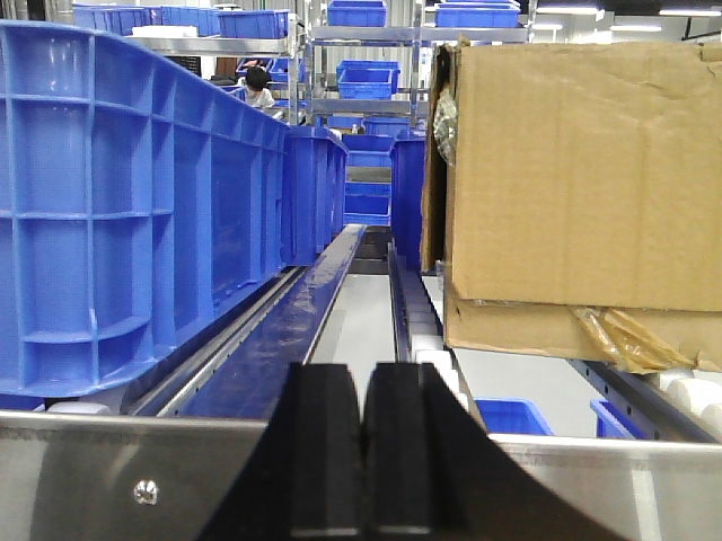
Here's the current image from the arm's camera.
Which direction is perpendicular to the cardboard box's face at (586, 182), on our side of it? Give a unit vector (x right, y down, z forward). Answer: [-0.14, 0.11, -0.98]
